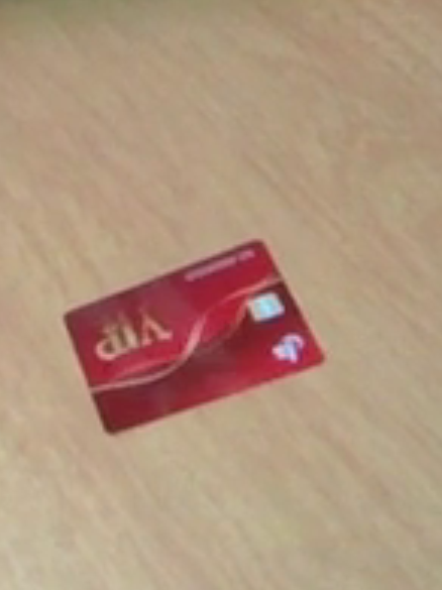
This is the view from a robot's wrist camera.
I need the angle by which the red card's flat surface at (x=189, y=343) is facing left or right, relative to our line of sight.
Left by 15°.

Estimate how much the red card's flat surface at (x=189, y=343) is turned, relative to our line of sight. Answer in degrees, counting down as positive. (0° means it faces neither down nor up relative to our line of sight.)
-18

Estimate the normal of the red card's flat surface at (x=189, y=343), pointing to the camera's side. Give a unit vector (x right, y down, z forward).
[-0.23, -0.34, -0.91]

